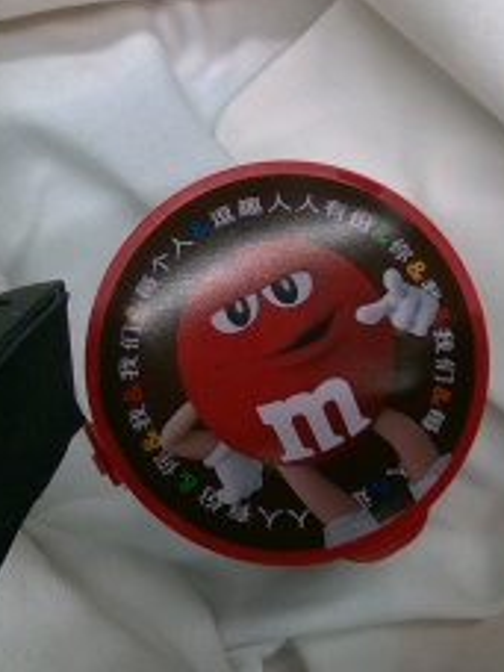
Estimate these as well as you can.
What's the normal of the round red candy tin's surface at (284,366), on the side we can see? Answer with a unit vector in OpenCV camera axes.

x=-0.03, y=0.00, z=-1.00

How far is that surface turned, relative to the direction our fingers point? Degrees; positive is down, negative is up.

-19

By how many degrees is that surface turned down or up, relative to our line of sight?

Down by 3°

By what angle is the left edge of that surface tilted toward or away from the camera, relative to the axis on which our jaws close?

0°

